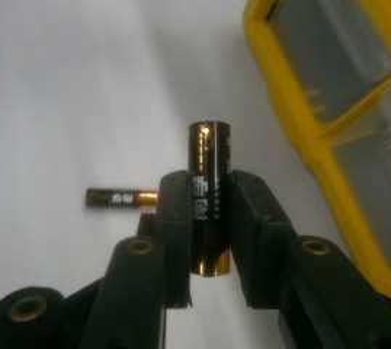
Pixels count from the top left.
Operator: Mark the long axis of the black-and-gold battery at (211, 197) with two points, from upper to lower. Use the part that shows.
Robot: (209, 121) and (212, 275)
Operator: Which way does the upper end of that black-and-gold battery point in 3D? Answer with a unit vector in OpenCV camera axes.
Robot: x=-0.02, y=-1.00, z=0.07
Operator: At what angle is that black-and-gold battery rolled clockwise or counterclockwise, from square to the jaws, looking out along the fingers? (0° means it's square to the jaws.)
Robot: 1° counterclockwise
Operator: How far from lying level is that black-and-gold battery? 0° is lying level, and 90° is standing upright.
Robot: 15°
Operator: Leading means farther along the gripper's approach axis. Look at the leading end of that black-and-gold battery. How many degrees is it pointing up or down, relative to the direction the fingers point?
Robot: 68° up
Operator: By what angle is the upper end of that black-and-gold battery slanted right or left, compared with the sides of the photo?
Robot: 1° left
